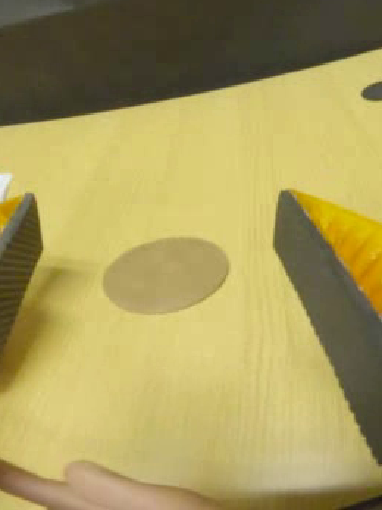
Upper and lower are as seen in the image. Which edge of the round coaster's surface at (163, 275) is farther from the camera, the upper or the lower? Upper.
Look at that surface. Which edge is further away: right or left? Left.
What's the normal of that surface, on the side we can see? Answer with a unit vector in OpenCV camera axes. (-0.27, -0.69, -0.67)
